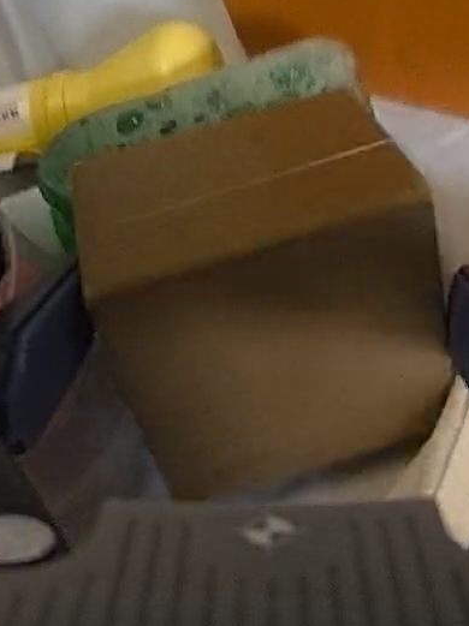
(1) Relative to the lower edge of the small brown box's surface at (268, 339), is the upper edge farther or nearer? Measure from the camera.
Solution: Nearer
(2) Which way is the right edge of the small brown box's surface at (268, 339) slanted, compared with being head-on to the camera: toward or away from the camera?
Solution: Away
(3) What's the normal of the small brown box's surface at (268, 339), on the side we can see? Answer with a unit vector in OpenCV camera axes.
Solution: x=0.19, y=0.51, z=-0.84
